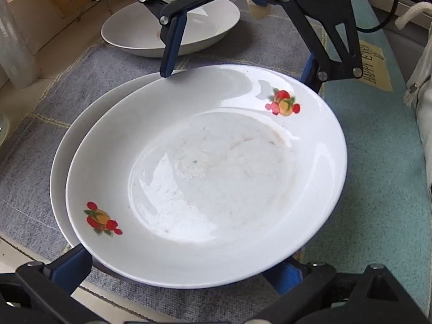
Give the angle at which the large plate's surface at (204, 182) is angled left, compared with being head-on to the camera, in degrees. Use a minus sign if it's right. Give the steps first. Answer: Normal (right, down, forward): (-0.11, -0.60, -0.79)
Result: 9
